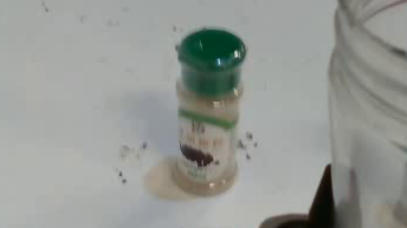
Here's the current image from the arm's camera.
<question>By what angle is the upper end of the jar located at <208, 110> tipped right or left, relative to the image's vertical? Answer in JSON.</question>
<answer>{"direction": "none", "degrees": 0}</answer>
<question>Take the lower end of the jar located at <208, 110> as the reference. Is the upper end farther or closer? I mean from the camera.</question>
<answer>closer</answer>
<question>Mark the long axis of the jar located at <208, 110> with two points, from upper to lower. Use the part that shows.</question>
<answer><208, 28> and <208, 194></answer>
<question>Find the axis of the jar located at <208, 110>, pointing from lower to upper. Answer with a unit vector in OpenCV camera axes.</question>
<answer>(-0.01, -0.78, -0.62)</answer>
